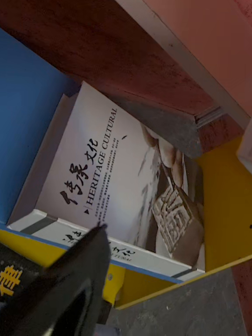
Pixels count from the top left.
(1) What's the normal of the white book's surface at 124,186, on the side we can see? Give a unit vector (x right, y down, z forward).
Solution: [0.66, -0.33, -0.67]
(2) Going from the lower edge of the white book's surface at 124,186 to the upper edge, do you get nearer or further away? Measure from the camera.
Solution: further away
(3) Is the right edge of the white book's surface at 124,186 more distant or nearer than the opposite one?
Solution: more distant
